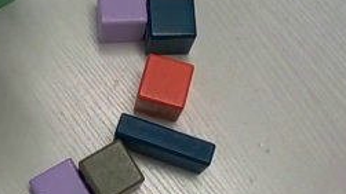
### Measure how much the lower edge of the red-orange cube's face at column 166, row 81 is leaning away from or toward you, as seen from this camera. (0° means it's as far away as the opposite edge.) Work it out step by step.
Normal (right, down, forward): [0.12, -0.30, -0.95]
Result: toward me by 19 deg

